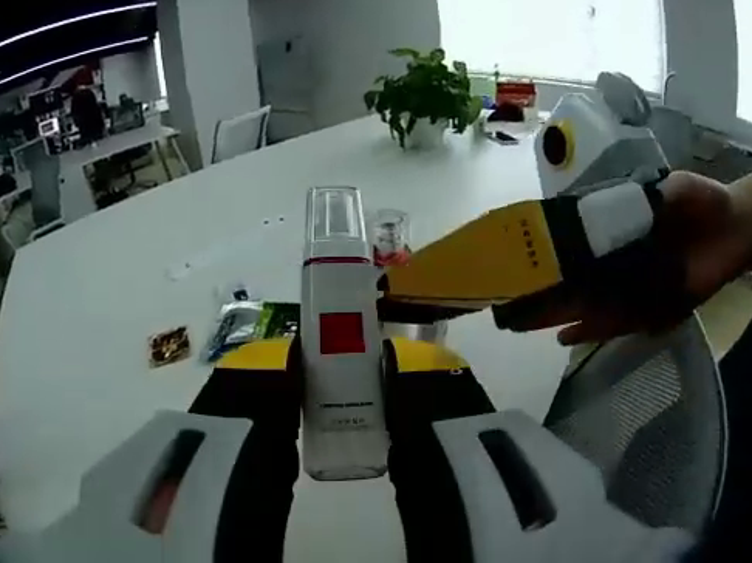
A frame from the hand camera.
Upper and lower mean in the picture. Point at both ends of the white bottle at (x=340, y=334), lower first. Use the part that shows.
(x=347, y=478) and (x=334, y=187)
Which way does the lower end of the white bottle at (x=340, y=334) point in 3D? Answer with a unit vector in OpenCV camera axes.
(0.10, 0.92, -0.38)
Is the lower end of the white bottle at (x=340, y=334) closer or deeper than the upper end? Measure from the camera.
closer
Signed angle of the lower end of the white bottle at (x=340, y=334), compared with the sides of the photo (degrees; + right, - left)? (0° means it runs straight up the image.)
3
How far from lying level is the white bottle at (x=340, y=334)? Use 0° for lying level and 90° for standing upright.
29°
